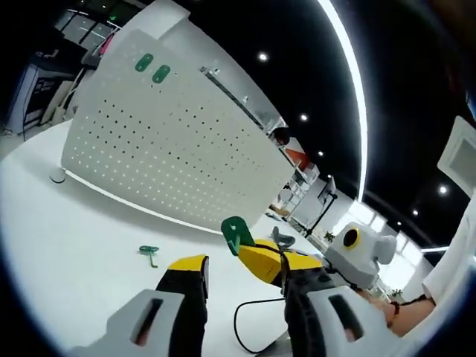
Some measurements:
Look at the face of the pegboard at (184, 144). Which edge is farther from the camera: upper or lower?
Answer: lower
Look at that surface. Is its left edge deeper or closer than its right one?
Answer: closer
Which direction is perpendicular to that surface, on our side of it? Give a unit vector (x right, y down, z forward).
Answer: [0.48, 0.45, -0.75]
